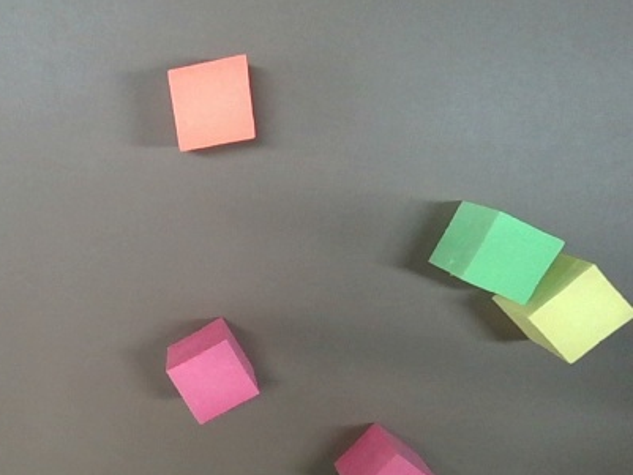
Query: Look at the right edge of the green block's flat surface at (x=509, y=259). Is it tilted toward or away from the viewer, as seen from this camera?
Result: Away
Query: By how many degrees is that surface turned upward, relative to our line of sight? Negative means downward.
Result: -15
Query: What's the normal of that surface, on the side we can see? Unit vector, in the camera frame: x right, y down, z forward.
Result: (0.22, 0.19, -0.96)
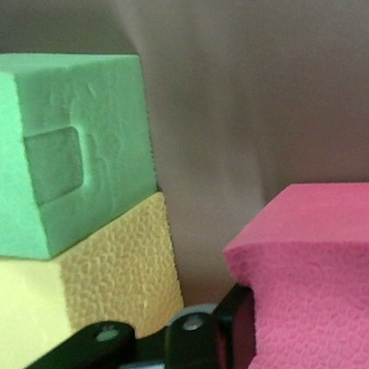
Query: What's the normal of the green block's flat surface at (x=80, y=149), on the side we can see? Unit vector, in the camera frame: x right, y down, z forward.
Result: (0.87, 0.05, -0.49)
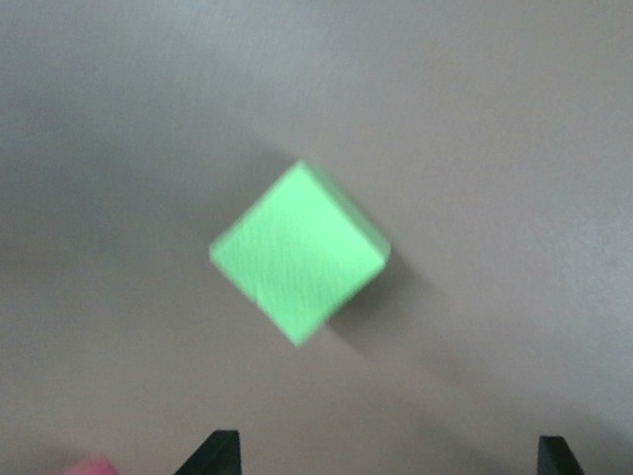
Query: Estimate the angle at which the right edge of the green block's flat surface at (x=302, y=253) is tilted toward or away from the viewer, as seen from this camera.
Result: 13° toward
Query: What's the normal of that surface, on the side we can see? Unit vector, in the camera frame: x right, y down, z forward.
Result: (-0.20, 0.07, -0.98)
